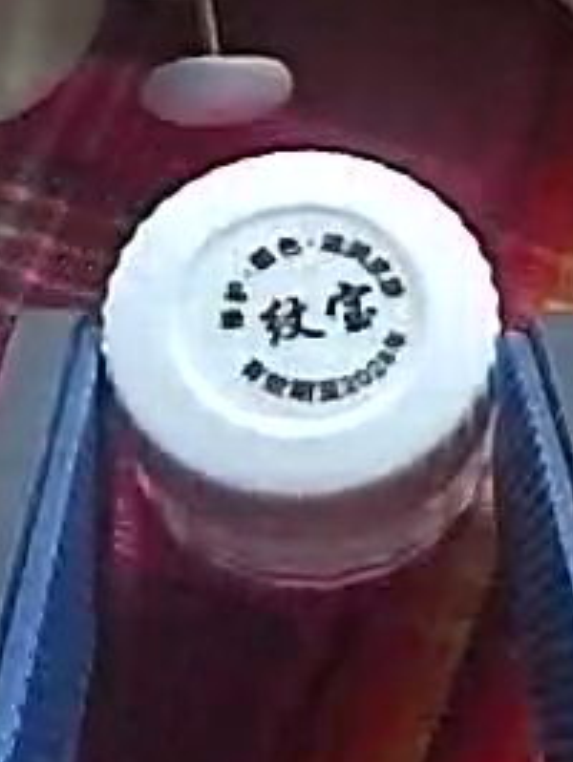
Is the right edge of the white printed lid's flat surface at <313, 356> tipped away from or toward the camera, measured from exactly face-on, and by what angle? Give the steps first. Normal (right, down, forward): x=-0.06, y=-0.35, z=-0.93
Result: Toward by 3 degrees
